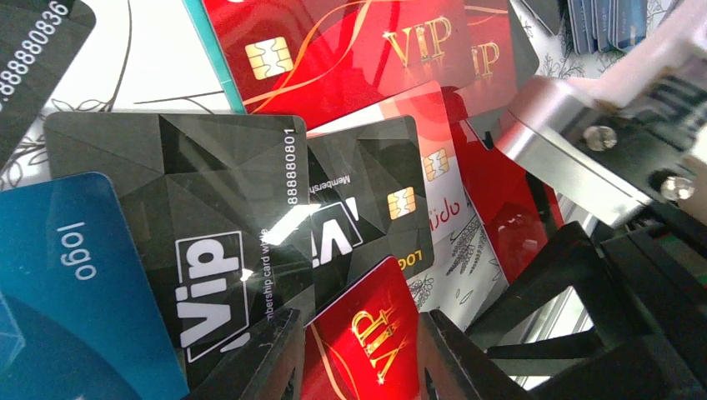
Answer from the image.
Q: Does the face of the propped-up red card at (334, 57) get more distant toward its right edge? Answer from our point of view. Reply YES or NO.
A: YES
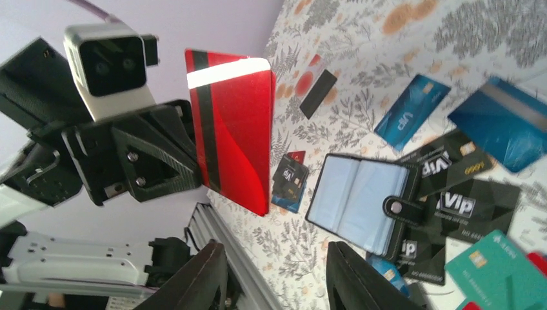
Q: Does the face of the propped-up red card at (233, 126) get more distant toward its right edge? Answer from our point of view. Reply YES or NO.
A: NO
